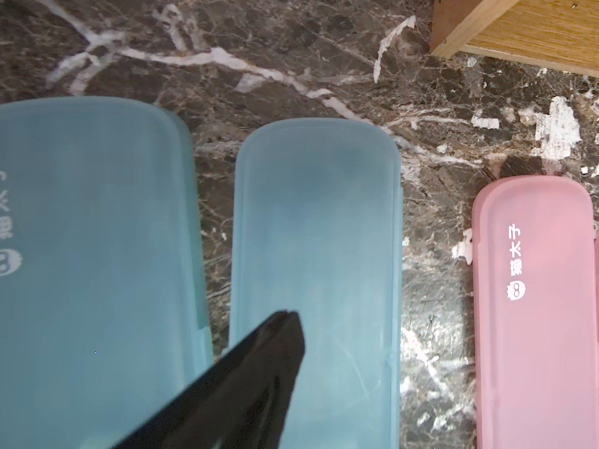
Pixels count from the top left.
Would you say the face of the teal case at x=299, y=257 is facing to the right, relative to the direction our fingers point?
yes
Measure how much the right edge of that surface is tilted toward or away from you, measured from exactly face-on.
toward by 8 degrees
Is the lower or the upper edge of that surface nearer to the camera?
upper
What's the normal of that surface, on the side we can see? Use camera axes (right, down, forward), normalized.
[-0.14, 0.19, -0.97]
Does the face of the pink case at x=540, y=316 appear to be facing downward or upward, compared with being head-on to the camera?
down
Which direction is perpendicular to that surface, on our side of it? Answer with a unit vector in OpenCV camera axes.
[-0.07, 0.18, -0.98]
